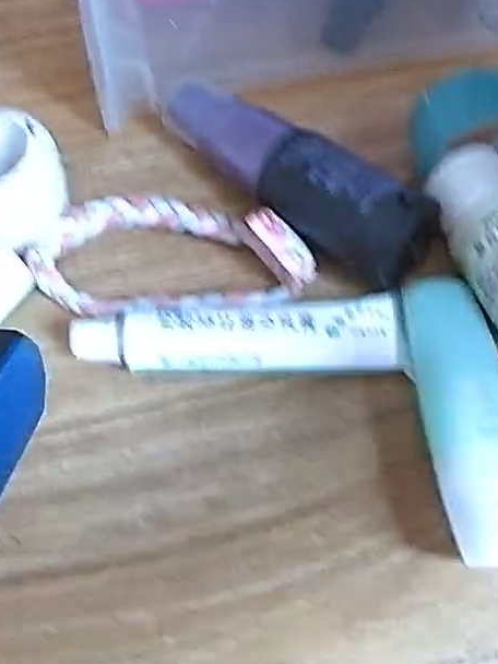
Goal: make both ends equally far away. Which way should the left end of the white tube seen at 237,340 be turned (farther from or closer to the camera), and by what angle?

turn it 2 degrees farther from the camera

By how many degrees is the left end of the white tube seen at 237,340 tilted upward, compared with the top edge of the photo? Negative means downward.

-1

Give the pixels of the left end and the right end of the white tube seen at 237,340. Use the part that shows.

69,338 and 405,334

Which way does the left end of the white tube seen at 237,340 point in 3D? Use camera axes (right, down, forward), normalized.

x=-1.00, y=0.02, z=-0.04

